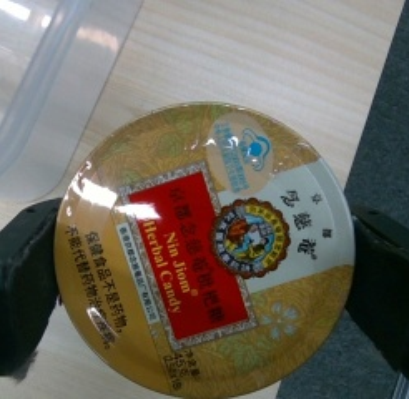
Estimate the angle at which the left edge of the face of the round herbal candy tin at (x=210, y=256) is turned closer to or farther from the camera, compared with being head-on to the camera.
7 deg closer
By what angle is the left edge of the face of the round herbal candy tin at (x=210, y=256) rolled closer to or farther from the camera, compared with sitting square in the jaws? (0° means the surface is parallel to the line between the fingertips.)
1 deg farther
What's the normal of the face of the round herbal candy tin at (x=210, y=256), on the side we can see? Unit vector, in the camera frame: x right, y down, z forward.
(0.10, -0.02, -0.99)
